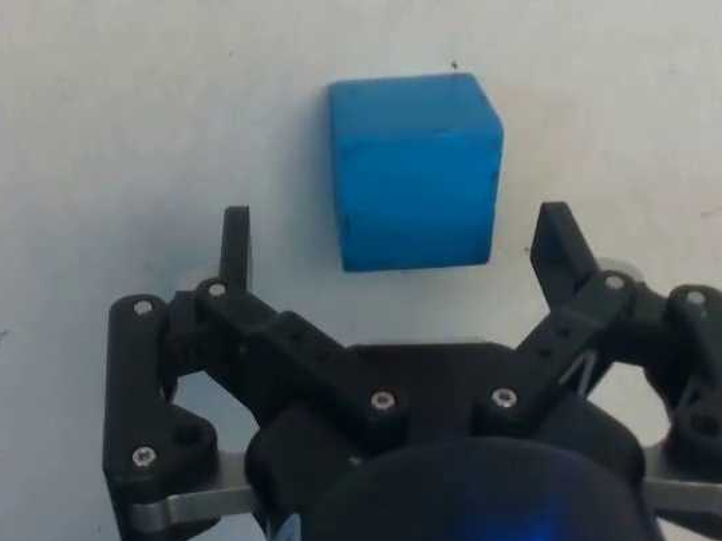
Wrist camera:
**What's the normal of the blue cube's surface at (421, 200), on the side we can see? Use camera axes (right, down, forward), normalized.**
[0.06, 0.54, -0.84]

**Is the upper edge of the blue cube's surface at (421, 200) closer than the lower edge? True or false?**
True

